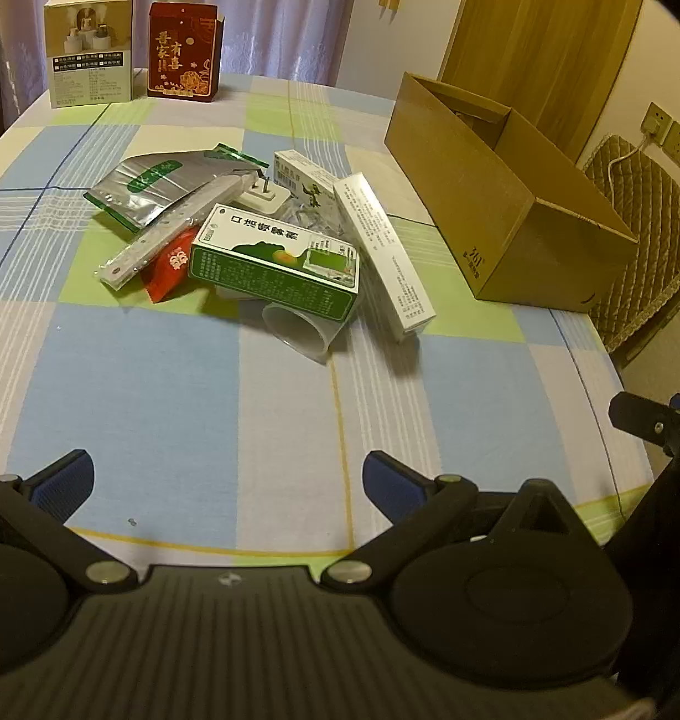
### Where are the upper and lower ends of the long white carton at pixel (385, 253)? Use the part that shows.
(344, 177) and (422, 331)

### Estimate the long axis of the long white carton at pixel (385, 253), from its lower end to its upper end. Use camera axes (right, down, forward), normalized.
(-0.37, -0.92, 0.11)

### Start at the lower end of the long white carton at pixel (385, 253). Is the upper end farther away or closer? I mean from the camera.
Farther away.

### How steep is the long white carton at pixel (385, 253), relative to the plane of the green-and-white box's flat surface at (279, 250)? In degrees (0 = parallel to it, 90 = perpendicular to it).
19 degrees.

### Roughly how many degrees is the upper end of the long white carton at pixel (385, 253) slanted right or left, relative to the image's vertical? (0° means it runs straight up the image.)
Left by 27 degrees.

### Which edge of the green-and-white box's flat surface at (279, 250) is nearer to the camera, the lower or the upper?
Lower.

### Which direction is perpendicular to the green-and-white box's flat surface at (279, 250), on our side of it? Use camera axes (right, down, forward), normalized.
(0.35, -0.58, -0.74)

